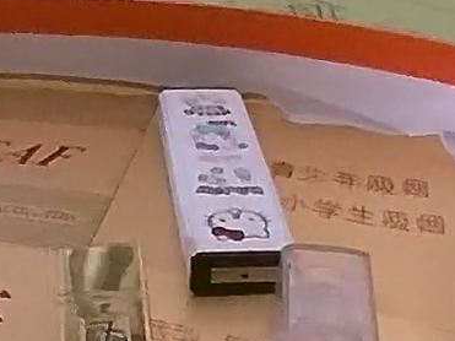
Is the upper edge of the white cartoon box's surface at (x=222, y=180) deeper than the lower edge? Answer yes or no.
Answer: Yes
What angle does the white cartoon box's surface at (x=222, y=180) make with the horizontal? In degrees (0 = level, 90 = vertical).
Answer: 3°
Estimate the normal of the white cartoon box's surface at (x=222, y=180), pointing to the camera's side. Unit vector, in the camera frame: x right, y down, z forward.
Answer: (0.06, -0.82, -0.57)
